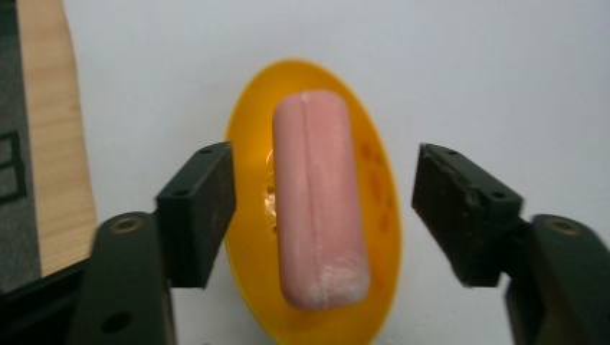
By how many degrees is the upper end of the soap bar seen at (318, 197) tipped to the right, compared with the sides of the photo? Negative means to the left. -6
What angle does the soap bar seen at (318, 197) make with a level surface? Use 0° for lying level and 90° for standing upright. 3 degrees
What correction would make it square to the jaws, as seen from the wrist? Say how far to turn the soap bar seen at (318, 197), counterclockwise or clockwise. Turn it CW by 7 degrees
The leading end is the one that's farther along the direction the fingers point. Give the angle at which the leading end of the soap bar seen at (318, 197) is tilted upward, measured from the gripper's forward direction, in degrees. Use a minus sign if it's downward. 53
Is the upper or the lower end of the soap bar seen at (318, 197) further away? Upper
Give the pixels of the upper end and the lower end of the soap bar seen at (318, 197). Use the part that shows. (306, 91) and (330, 308)
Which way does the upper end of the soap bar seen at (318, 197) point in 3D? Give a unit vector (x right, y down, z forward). [-0.09, -0.94, 0.34]
